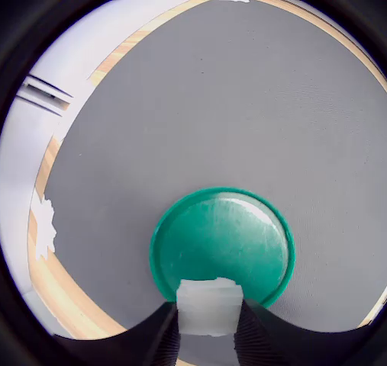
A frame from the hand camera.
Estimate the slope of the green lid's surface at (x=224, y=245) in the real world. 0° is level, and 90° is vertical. 0 deg.
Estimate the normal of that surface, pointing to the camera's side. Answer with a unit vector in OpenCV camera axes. x=-0.19, y=-0.09, z=-0.98
